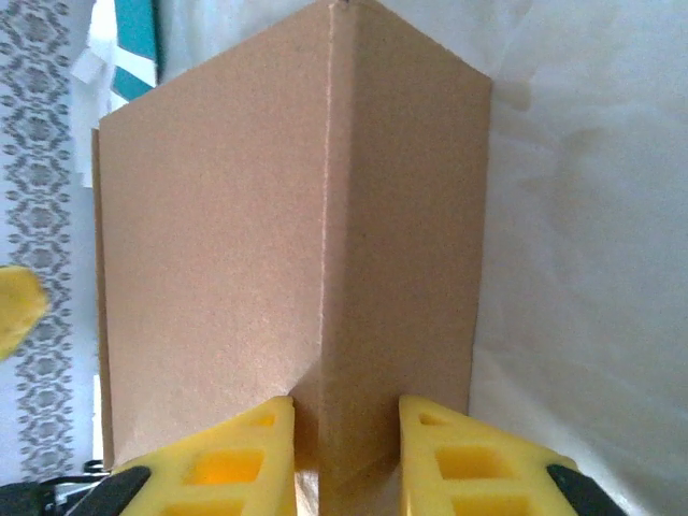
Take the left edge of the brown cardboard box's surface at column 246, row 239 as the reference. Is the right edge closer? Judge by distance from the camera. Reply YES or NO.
YES
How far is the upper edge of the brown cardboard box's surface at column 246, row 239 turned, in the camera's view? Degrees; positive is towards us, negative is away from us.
3
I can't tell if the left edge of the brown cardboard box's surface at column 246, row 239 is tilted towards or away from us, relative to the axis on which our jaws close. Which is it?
away from us
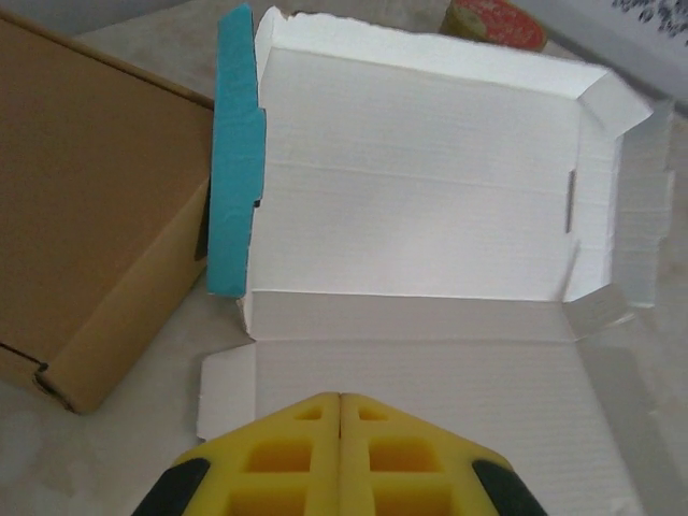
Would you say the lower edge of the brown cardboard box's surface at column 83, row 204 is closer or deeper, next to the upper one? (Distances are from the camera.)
closer
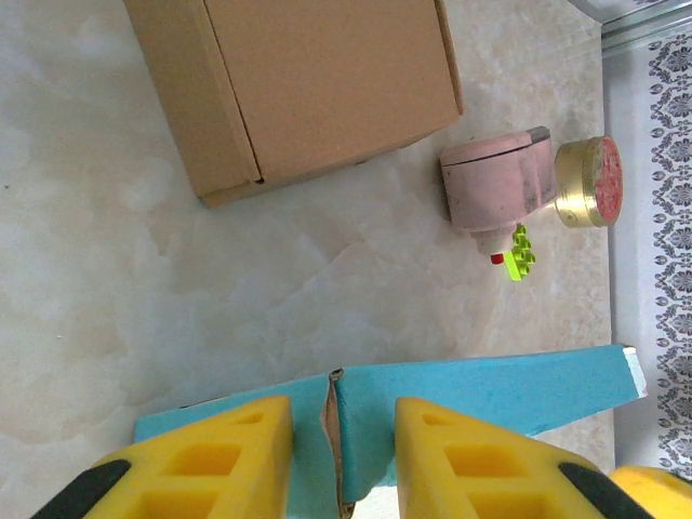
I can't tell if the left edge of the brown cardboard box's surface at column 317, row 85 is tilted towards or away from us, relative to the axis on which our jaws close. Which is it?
towards us
